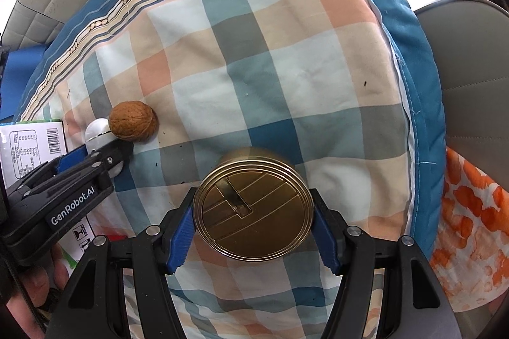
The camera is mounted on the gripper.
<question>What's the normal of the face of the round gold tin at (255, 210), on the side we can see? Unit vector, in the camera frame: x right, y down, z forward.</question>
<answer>[-0.03, 0.24, -0.97]</answer>
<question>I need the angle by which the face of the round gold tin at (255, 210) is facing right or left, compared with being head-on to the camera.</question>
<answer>2° left</answer>
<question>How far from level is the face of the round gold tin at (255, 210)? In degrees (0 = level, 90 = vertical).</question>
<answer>8°</answer>
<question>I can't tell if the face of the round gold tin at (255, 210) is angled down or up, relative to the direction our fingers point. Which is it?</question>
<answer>up</answer>
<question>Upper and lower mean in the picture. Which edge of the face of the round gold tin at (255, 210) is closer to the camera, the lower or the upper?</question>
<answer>the upper edge</answer>
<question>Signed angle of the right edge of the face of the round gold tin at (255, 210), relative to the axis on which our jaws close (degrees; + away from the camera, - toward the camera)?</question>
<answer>-3</answer>
